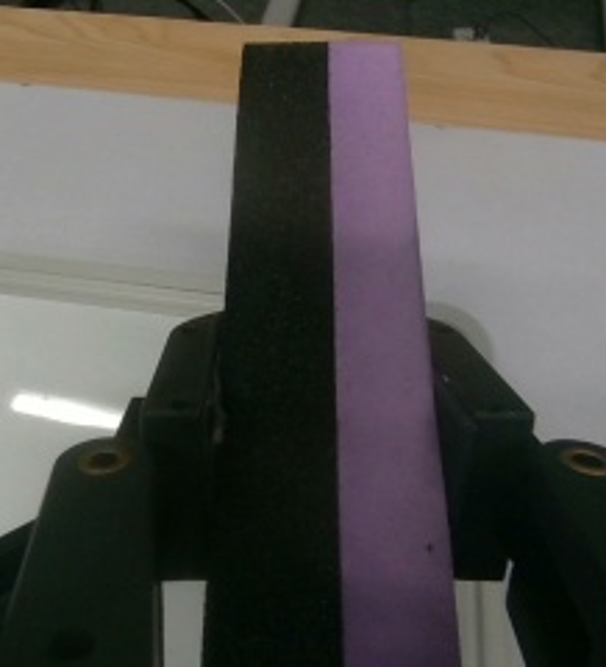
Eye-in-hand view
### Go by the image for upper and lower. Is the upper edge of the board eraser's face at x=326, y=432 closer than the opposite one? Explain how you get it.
Normal (right, down, forward): (0.05, -0.45, -0.89)
Result: no

